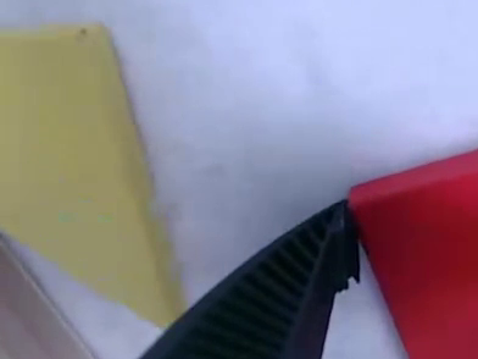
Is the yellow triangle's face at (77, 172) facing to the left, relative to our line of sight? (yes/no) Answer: Yes.
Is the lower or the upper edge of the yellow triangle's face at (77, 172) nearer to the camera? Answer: The upper edge.
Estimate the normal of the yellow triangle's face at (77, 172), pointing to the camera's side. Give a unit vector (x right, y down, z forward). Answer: x=-0.31, y=0.42, z=-0.85
